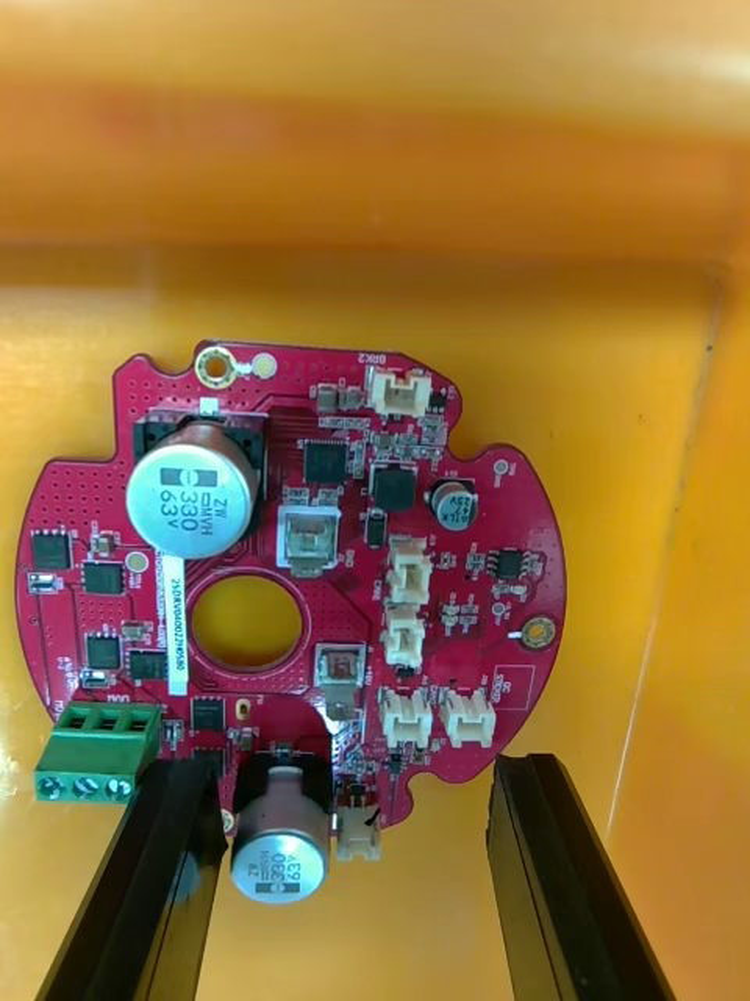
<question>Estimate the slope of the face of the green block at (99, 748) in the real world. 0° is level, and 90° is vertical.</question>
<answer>77°</answer>
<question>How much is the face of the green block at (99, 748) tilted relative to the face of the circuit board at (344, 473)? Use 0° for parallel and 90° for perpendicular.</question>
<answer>79°</answer>
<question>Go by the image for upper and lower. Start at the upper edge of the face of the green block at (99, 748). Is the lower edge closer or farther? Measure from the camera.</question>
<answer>closer</answer>
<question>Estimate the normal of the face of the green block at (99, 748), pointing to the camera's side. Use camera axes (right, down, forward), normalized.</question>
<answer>[0.19, -0.85, -0.49]</answer>
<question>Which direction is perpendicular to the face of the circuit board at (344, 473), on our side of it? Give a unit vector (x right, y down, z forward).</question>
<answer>[0.11, 0.34, -0.93]</answer>
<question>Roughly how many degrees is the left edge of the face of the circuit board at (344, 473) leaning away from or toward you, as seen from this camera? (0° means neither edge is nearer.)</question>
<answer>4° toward me</answer>
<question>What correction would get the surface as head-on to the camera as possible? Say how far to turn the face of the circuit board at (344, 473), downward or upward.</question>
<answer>turn it 18° upward</answer>
